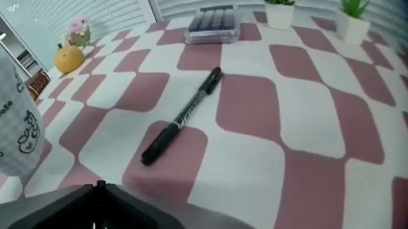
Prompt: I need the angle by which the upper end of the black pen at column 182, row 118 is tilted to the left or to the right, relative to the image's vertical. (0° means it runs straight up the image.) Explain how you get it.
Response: Ends: upper column 220, row 67; lower column 142, row 162
Result: 39° to the right

